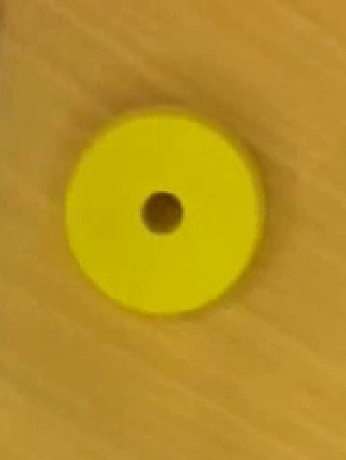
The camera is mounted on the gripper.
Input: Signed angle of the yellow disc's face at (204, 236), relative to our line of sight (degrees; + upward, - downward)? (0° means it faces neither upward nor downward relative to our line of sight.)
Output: -11
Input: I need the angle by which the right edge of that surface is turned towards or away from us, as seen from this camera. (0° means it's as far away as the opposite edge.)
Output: Towards us by 3°.
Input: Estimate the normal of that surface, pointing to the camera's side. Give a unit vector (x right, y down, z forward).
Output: x=-0.07, y=0.18, z=-0.98
